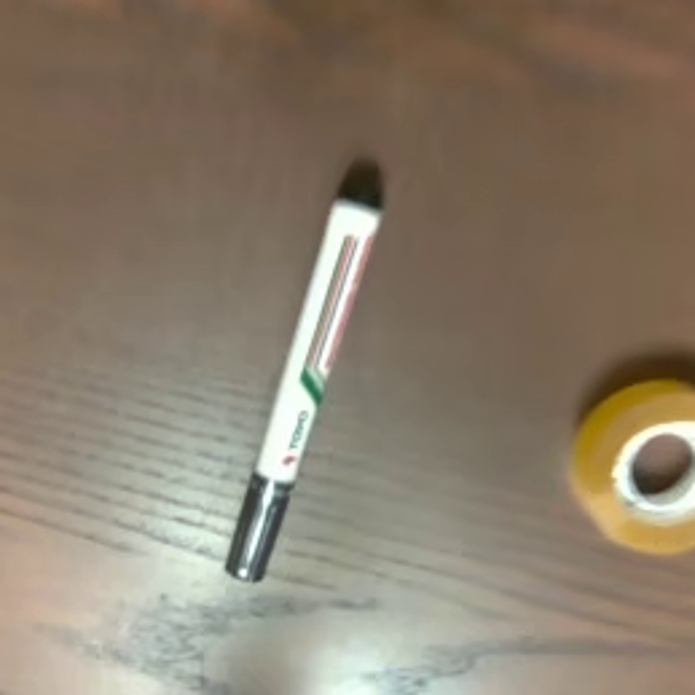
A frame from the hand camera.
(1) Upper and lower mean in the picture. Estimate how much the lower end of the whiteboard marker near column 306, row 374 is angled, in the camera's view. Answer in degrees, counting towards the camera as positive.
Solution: -9
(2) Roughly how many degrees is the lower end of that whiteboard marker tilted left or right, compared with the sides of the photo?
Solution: 17 deg left.
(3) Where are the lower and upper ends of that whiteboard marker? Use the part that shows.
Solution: column 242, row 579 and column 372, row 163
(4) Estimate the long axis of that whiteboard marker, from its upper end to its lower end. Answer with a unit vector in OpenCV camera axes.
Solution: x=-0.30, y=0.95, z=0.11
